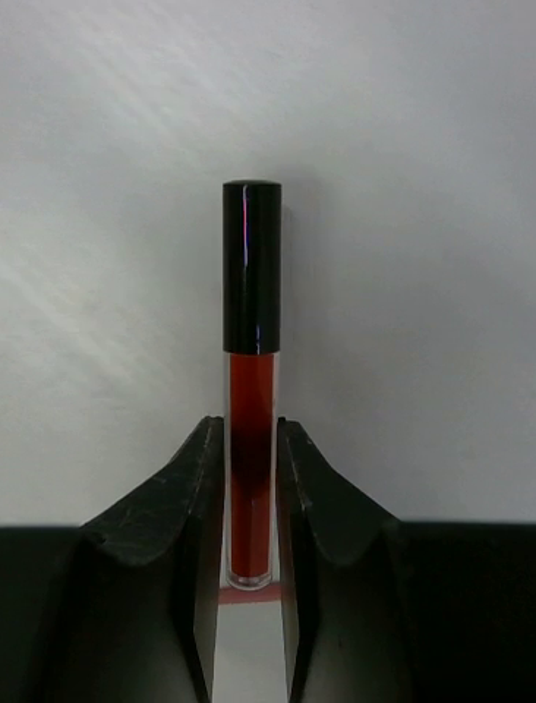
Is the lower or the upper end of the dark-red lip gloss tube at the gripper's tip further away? The lower end
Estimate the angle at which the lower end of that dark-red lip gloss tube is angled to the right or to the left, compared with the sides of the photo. 0°
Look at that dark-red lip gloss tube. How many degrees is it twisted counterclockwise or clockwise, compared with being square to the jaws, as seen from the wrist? 1° clockwise
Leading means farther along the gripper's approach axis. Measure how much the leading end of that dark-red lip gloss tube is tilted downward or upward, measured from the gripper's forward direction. 56° upward
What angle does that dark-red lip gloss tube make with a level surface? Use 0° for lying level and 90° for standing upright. 2°
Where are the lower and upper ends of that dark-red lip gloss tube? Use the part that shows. column 251, row 589 and column 251, row 180
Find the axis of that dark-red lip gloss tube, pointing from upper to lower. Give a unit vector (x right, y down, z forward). [-0.01, 0.96, 0.27]
